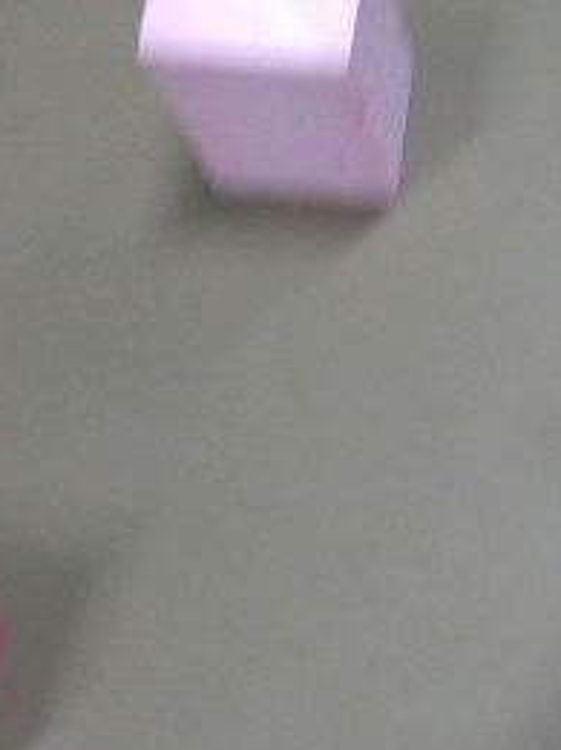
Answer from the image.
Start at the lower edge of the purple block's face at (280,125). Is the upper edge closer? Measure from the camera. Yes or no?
yes

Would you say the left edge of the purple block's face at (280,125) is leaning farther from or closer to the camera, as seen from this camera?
farther from the camera

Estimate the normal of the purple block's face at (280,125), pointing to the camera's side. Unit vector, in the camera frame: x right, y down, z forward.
[-0.15, 0.84, -0.52]

